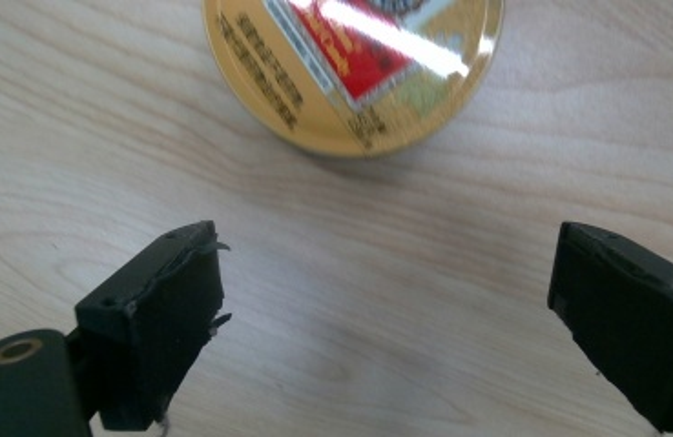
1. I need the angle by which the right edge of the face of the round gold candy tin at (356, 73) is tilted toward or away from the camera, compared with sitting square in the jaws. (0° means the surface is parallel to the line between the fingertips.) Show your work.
Normal (right, down, forward): [-0.01, 0.23, -0.97]
Line between the fingertips: [1.00, 0.01, -0.04]
Result: Away by 1 degree
